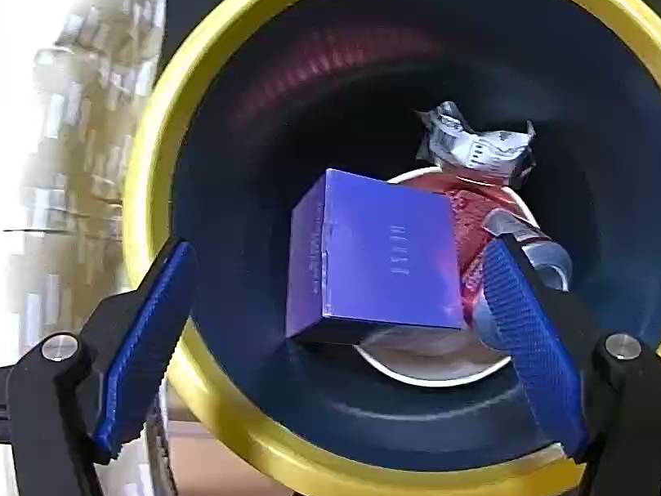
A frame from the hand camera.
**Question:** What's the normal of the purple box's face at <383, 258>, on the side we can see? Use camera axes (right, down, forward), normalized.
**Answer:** [0.39, -0.22, -0.89]

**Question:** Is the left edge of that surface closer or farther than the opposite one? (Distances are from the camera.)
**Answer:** Closer.

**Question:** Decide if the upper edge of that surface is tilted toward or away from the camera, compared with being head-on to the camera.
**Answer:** Away from the camera.

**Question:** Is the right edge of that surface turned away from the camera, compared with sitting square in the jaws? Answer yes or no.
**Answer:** Yes.

